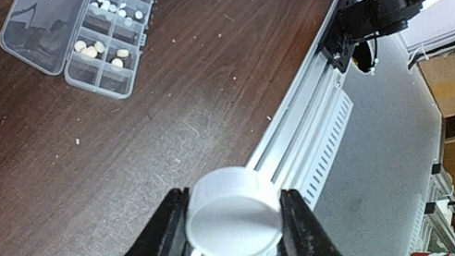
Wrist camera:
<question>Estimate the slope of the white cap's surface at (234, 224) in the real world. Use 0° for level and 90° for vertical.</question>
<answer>45 degrees</answer>
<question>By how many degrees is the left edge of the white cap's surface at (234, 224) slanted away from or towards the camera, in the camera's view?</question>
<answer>towards by 3 degrees</answer>
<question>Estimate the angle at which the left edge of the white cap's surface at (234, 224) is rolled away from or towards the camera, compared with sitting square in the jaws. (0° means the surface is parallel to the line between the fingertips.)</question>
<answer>towards by 2 degrees</answer>
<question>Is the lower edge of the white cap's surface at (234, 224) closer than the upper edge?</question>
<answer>no</answer>
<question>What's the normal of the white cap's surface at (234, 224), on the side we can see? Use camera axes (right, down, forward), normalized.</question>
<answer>x=0.02, y=0.41, z=-0.91</answer>
